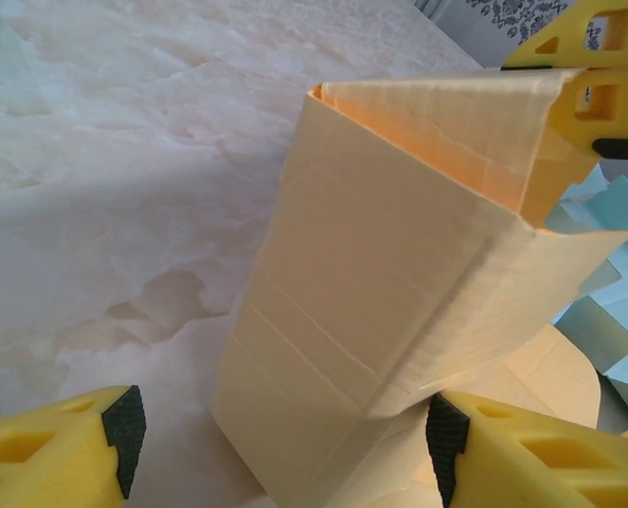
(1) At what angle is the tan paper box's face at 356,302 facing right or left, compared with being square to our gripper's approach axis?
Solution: left by 44°
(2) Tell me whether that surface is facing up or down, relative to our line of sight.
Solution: down
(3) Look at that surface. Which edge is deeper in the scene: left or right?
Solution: the left edge
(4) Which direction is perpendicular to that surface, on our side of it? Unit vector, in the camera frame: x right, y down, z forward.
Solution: [-0.64, 0.21, -0.74]
